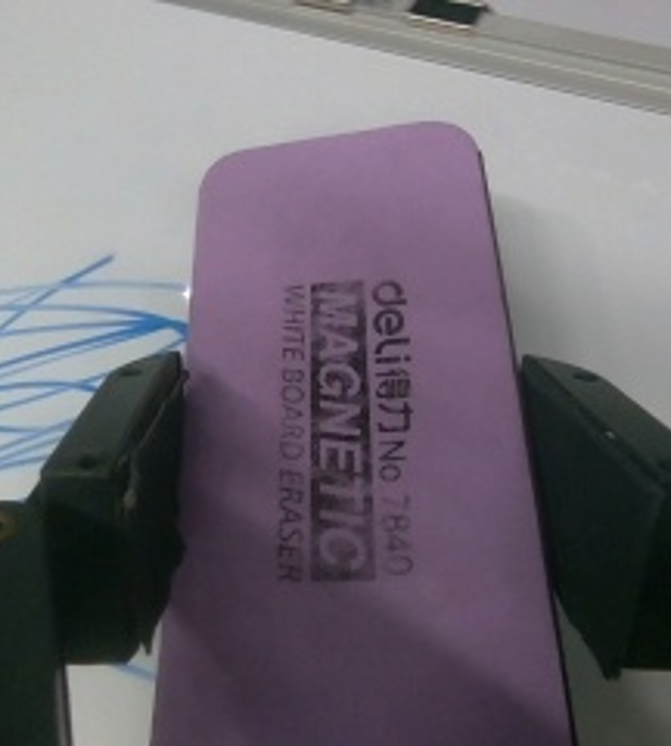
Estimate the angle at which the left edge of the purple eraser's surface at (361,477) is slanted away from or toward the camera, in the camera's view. away from the camera by 3 degrees
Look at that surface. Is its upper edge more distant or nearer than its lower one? more distant
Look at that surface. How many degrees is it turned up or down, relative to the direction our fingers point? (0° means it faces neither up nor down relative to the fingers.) up by 40 degrees
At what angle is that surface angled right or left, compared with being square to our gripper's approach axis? left by 13 degrees
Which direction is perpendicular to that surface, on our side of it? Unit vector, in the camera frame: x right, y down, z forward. (-0.09, -0.37, -0.92)
